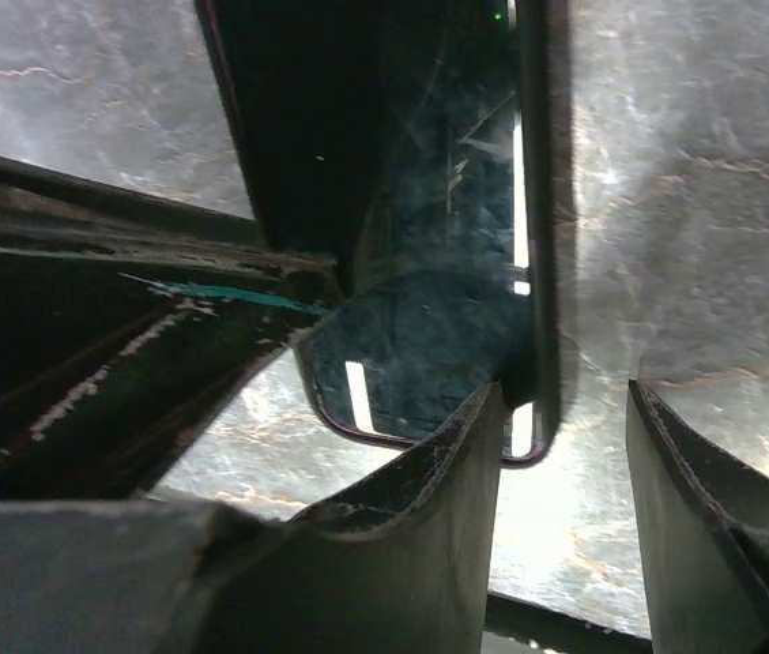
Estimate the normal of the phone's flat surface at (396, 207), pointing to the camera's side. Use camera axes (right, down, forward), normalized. [-0.48, 0.45, -0.75]
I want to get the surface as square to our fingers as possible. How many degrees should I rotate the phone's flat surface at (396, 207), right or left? turn it right by 15°
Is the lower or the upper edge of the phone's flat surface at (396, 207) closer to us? the upper edge
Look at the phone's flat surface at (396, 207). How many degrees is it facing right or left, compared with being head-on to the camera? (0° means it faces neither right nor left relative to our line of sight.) left by 30°
